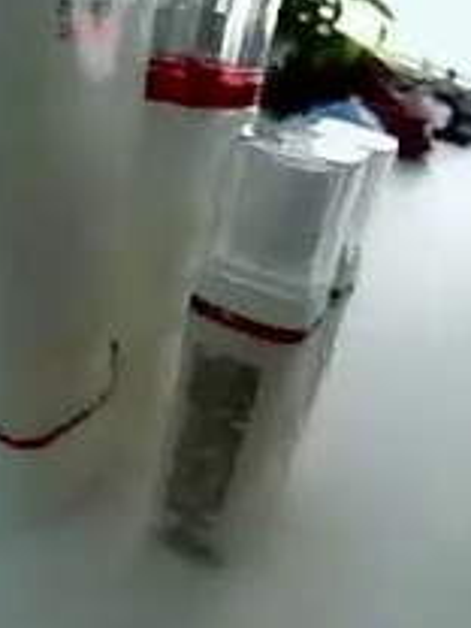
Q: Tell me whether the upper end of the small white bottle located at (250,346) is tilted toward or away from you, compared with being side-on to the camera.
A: toward
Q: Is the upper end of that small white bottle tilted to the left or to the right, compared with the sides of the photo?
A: right
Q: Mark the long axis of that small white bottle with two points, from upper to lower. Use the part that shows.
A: (296,140) and (202,554)
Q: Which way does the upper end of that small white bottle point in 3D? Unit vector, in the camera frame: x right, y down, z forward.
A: [0.19, -0.90, -0.40]
